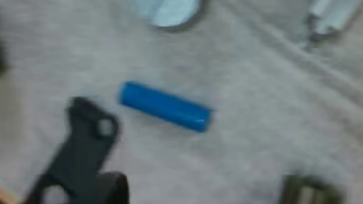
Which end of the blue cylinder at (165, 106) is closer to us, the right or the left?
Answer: right
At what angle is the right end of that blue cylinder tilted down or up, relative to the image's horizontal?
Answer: down by 21 degrees
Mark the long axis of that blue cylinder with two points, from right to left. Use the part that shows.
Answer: (208, 123) and (121, 89)
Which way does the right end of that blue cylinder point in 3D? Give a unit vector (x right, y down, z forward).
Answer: [0.91, 0.35, -0.22]
